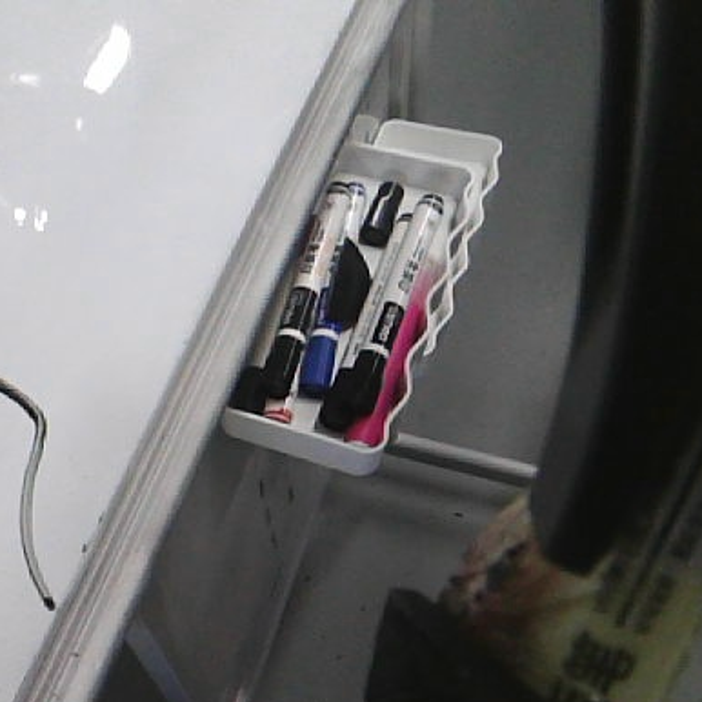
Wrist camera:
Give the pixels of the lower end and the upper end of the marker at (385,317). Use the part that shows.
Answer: (339,433) and (435,194)
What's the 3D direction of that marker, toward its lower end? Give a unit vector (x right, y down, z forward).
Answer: (-0.31, 0.78, -0.54)
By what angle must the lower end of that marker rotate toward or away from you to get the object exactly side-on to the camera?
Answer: Turn it 36° away from me
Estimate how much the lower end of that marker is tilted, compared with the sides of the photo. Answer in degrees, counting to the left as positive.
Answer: 22
